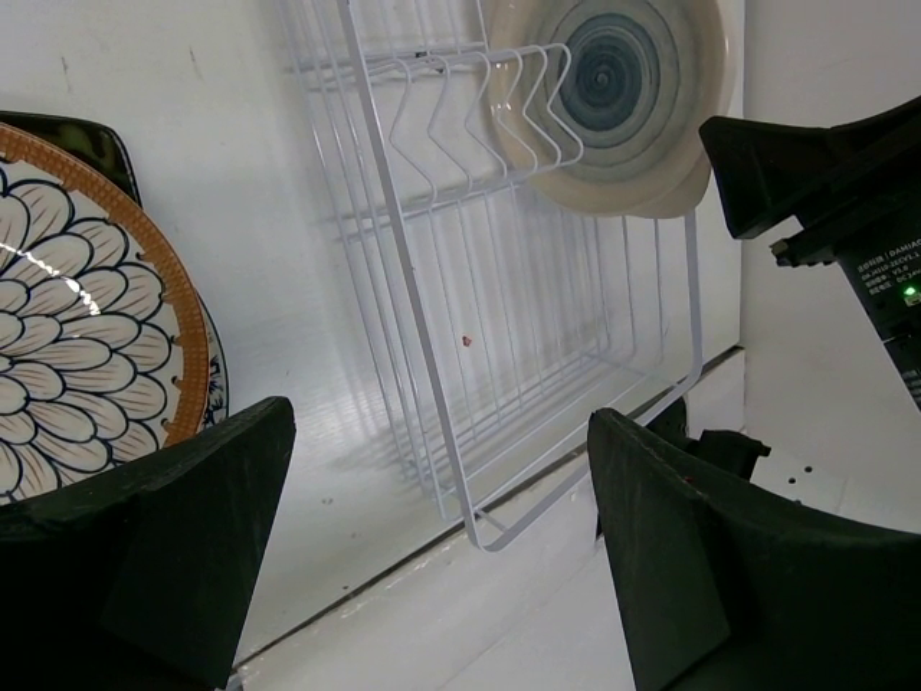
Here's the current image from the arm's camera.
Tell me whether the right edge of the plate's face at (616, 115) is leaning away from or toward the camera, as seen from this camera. Toward.
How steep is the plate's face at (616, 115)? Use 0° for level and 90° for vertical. 88°.
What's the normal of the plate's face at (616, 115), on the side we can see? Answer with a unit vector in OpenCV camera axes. (-0.74, 0.34, -0.58)
